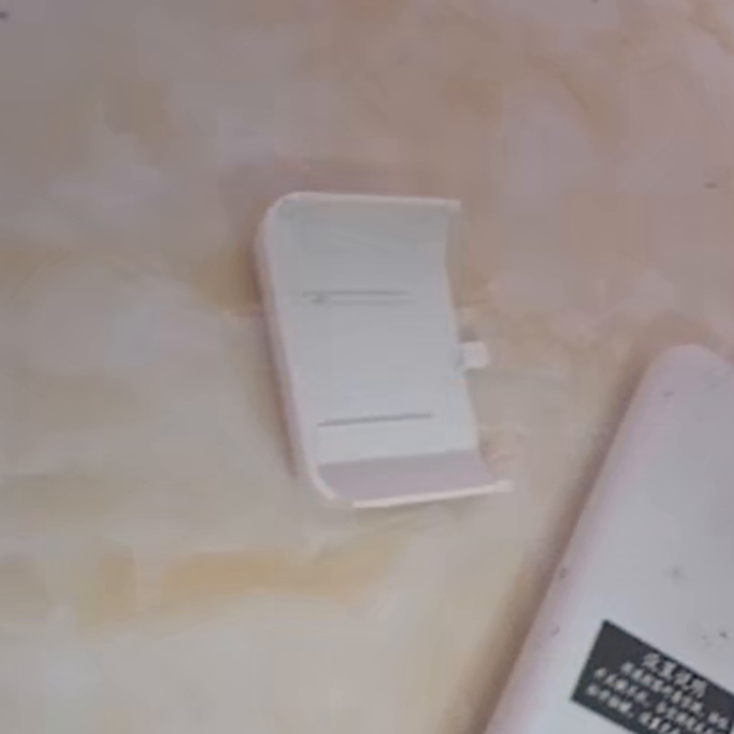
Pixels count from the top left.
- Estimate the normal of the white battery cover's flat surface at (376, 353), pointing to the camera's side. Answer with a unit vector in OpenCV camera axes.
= x=0.31, y=-0.20, z=-0.93
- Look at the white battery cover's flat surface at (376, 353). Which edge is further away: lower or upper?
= The upper edge
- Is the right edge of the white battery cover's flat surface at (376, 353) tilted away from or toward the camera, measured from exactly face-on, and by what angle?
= Away from the camera by 19 deg
